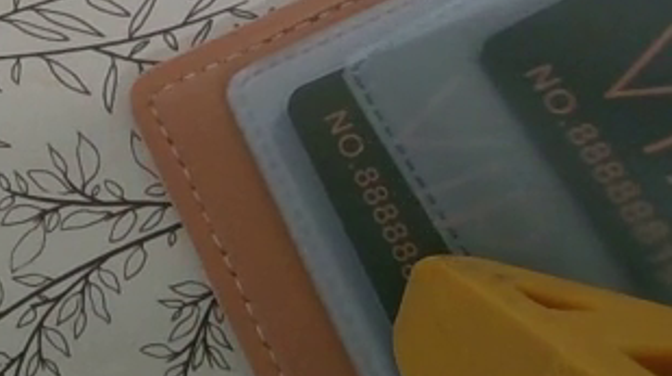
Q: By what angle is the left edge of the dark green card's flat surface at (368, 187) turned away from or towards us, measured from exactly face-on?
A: 10° towards us
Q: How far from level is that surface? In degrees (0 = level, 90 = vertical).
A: 2°
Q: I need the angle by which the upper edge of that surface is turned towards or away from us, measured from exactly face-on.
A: 4° towards us
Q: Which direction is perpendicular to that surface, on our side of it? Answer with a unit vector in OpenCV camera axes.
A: (0.13, 0.07, -0.99)
